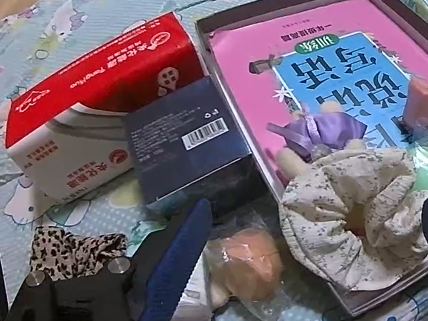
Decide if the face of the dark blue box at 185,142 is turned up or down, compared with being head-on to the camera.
up

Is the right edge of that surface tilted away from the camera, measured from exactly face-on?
no

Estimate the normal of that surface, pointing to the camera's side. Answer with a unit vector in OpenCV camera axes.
x=-0.24, y=-0.43, z=-0.87

